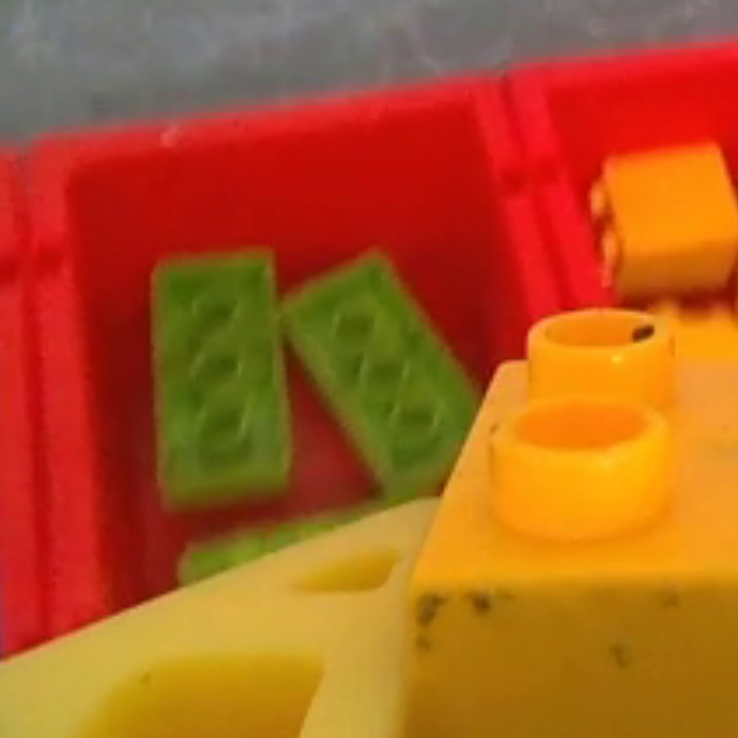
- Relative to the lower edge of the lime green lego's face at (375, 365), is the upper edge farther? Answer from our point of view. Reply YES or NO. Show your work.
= Normal (right, down, forward): x=-0.08, y=-0.33, z=-0.94
Result: YES
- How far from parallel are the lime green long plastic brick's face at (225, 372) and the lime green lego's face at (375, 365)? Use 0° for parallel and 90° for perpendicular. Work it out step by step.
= Normal (right, down, forward): x=0.03, y=-0.38, z=-0.93
Other normal: x=-0.08, y=-0.33, z=-0.94
Result: 7 degrees.
